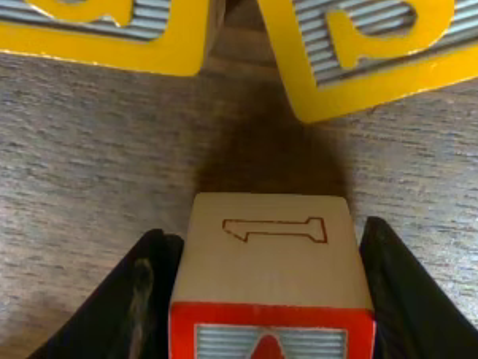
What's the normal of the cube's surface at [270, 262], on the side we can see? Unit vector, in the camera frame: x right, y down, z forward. [0.01, -0.86, -0.51]
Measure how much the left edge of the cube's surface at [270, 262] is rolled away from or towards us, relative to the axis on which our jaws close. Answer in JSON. {"direction": "none", "degrees": 0}
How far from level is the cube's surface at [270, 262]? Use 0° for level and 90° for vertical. 88°.
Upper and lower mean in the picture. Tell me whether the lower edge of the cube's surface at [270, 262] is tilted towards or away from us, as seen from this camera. Towards.
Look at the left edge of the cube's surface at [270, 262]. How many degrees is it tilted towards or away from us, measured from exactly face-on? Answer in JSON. {"direction": "towards", "degrees": 3}
